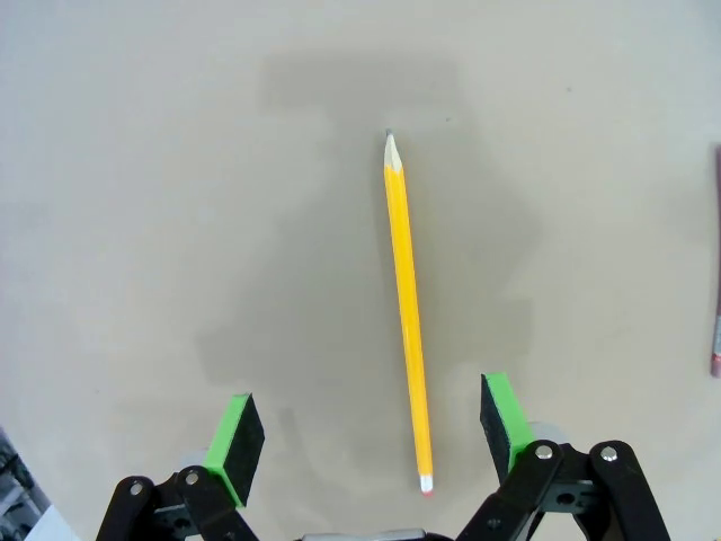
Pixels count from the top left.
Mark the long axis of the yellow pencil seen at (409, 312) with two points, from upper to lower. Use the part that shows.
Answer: (387, 130) and (425, 494)
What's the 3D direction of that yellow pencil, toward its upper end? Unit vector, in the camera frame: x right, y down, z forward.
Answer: (-0.14, -0.95, -0.26)
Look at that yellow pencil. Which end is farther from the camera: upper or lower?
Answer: the lower end
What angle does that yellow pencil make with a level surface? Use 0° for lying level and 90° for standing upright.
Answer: 0 degrees
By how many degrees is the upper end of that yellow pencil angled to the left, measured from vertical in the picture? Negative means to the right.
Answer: 6
